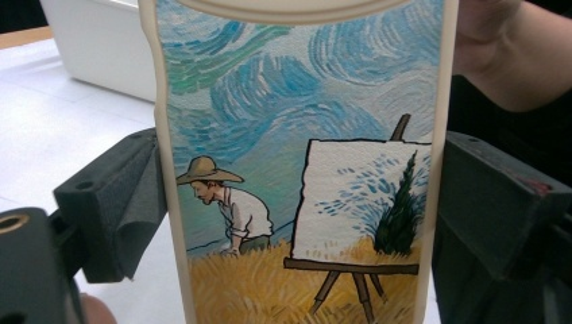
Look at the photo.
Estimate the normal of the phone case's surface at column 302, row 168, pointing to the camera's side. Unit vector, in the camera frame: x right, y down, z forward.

x=0.05, y=0.24, z=-0.97

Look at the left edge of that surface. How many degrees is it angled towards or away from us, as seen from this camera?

towards by 6°

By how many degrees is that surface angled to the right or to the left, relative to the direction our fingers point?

right by 3°

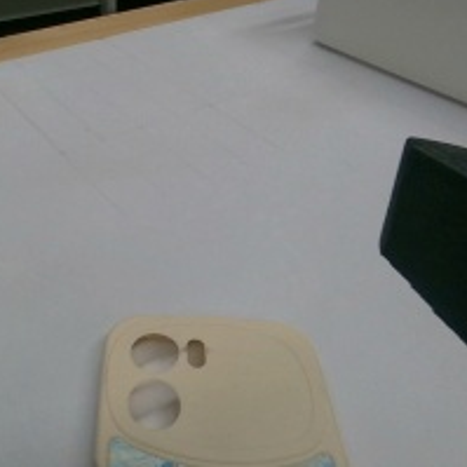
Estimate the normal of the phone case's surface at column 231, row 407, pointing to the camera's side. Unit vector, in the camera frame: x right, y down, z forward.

x=0.18, y=-0.72, z=-0.67

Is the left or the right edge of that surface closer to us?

left

